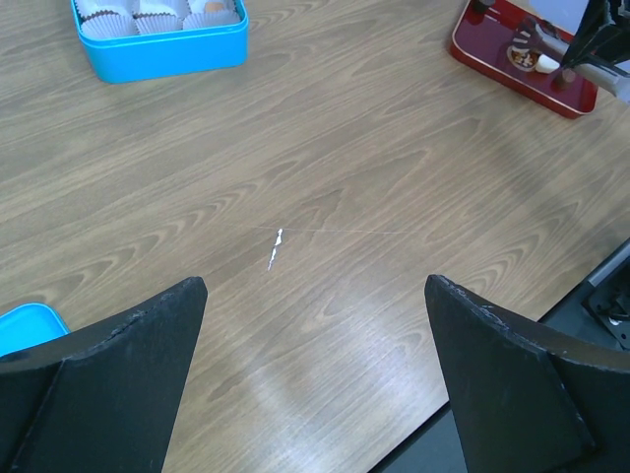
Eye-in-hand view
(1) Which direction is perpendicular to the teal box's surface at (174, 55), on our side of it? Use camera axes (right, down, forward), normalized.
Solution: (0.35, 0.90, -0.26)
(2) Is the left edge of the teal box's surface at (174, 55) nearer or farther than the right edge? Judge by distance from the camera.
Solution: Nearer
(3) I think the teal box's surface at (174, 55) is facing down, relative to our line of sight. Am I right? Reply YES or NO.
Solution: YES
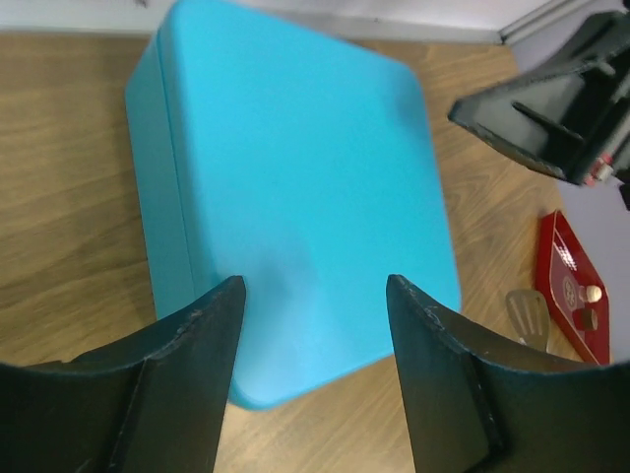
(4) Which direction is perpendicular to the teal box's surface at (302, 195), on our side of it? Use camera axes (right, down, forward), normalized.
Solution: (0.62, -0.18, -0.76)
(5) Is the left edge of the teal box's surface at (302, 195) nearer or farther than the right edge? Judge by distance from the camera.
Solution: Nearer
